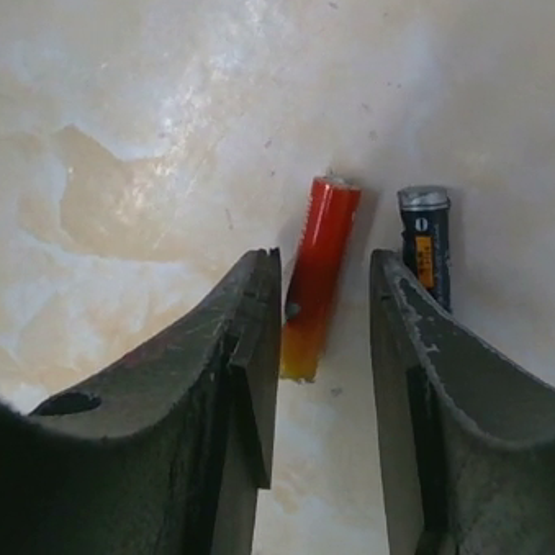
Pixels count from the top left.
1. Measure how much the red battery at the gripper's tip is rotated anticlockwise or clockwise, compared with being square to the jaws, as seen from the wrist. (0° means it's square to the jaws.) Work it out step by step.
Ends: upper (339, 178); lower (292, 380)
Axis, lower to upper (right, down, forward): x=0.20, y=-0.92, z=-0.34
Fingers: x=0.05, y=-0.85, z=0.52
Result: 16 degrees clockwise
